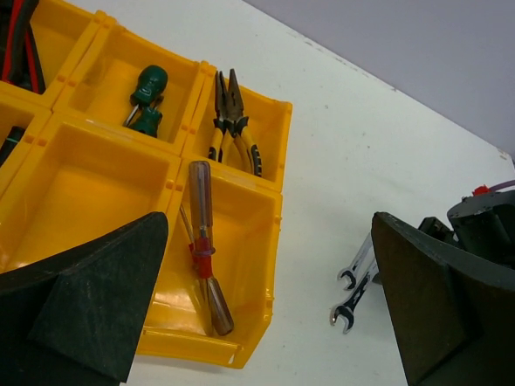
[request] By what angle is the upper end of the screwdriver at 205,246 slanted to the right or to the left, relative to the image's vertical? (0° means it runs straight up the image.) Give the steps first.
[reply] Ends: upper 193,161; lower 217,336
Result: Left by 8°
